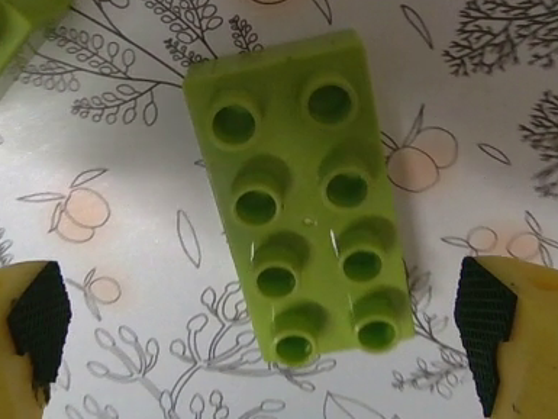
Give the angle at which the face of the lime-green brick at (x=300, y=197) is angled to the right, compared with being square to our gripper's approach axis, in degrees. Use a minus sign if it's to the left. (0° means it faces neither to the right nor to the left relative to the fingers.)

0

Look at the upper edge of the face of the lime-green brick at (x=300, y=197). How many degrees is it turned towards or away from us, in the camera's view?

Towards by 29 degrees.

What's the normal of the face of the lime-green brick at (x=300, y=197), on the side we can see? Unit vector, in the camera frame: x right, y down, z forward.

(0.04, 0.50, -0.87)

